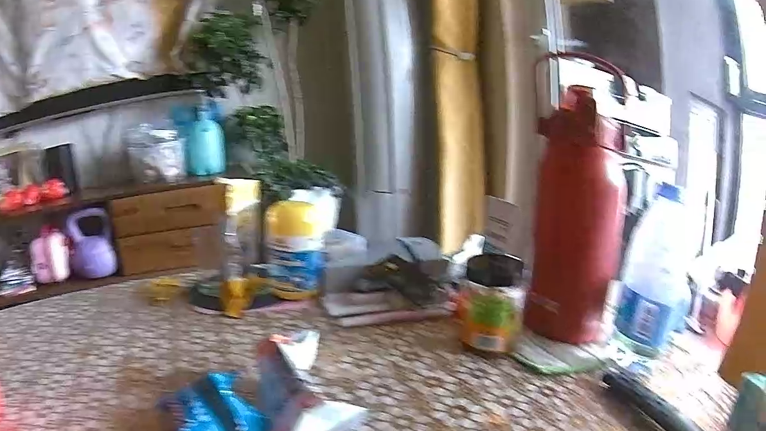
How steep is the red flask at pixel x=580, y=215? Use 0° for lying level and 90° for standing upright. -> 85 degrees
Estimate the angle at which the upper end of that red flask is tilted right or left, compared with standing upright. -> left by 1 degree
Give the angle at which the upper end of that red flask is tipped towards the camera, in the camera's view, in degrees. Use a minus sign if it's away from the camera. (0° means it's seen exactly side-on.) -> 5
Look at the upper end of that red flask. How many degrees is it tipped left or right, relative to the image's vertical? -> right by 5 degrees
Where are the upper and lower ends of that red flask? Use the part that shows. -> x=584, y=85 and x=560, y=344
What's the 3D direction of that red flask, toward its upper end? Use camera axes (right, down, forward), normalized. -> x=0.04, y=-0.99, z=-0.14
